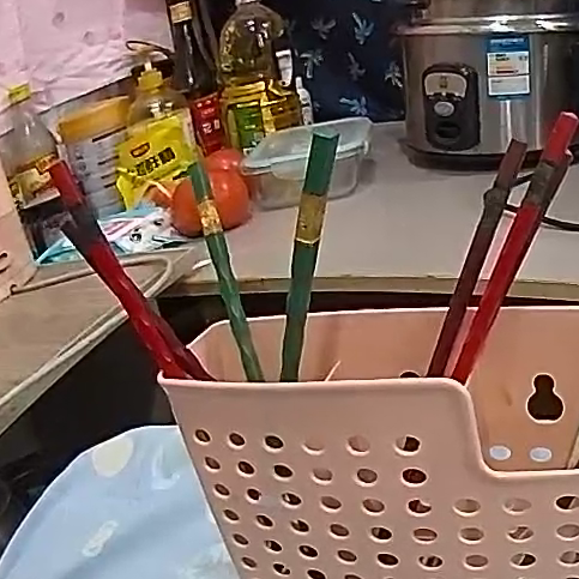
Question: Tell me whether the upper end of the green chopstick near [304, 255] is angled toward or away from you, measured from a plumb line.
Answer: Toward

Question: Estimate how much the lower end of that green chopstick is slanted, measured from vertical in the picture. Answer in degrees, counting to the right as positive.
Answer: -9

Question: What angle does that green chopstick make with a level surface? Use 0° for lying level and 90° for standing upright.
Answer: 68 degrees

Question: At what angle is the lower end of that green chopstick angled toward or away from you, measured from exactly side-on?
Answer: 32 degrees away

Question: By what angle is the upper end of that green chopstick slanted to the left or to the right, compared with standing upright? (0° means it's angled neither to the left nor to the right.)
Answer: 19 degrees right

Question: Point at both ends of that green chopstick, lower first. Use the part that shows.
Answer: [288, 380] and [326, 132]

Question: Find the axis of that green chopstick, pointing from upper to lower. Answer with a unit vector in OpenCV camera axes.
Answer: (-0.08, 0.83, 0.55)

